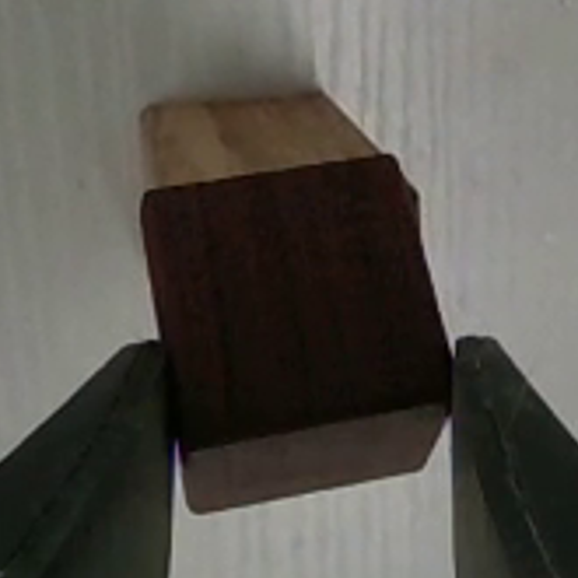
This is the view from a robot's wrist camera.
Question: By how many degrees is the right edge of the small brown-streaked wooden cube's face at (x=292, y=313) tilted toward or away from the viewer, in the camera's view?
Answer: 2 degrees away from the viewer

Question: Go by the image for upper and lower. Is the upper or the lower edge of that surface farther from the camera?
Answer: The upper edge

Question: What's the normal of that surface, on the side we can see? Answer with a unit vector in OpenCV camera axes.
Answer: [0.03, -0.36, -0.93]

